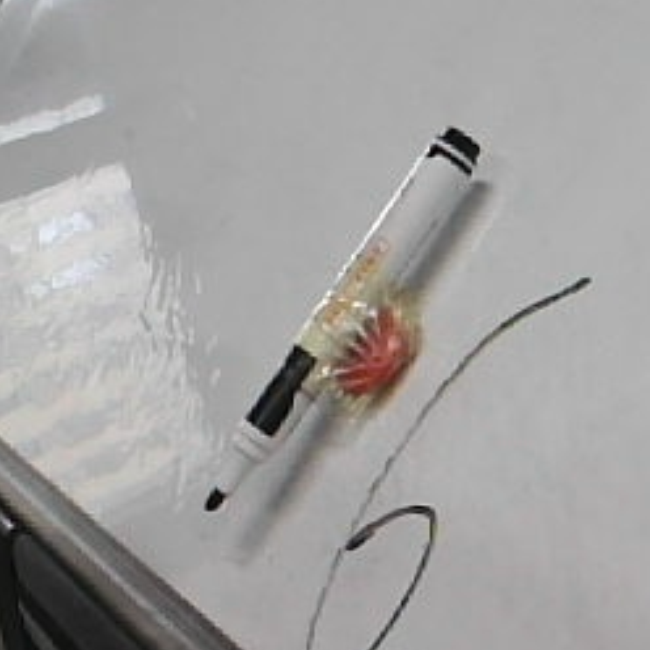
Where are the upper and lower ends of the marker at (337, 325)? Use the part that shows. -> (470, 137) and (206, 508)
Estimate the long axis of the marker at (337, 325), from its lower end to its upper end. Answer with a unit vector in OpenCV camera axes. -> [0.58, -0.81, -0.03]
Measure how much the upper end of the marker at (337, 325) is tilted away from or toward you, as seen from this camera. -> 1° toward me.
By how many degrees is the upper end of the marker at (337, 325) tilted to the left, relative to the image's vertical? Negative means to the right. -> -35
